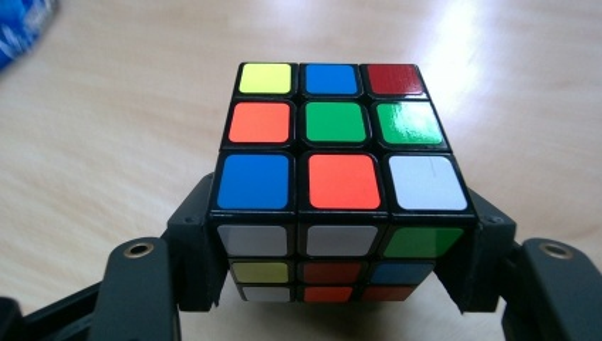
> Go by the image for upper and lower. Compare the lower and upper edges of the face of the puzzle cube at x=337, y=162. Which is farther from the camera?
Upper
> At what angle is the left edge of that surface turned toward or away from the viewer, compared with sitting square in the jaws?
0 degrees
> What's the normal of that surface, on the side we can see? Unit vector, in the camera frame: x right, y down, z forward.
[0.02, -0.61, -0.80]
